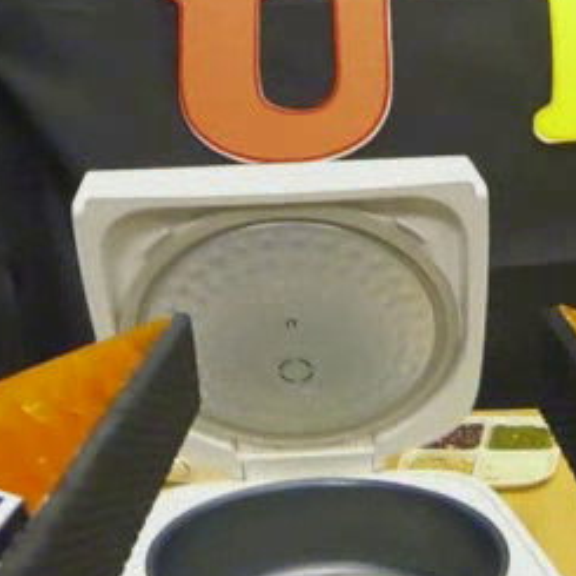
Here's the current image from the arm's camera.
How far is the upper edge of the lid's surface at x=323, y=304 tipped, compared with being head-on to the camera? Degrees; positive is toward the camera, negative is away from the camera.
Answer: 36
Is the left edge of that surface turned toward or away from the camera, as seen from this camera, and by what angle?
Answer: 4° toward
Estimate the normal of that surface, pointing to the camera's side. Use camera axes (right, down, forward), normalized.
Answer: x=0.01, y=0.57, z=-0.82
